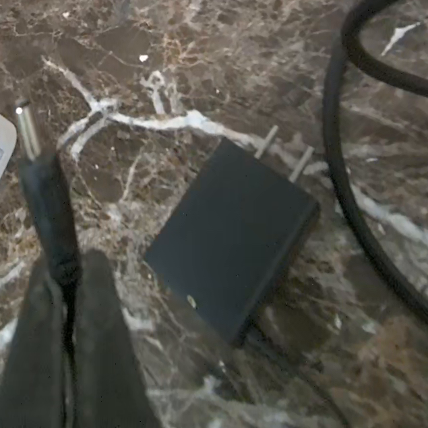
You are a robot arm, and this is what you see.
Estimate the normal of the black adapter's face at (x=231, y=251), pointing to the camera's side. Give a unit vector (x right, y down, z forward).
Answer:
x=-0.16, y=-0.24, z=-0.96
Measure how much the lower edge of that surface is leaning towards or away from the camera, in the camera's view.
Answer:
10 deg towards
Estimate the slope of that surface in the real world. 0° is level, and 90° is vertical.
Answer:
2 deg
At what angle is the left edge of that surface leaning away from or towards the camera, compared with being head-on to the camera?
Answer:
8 deg away
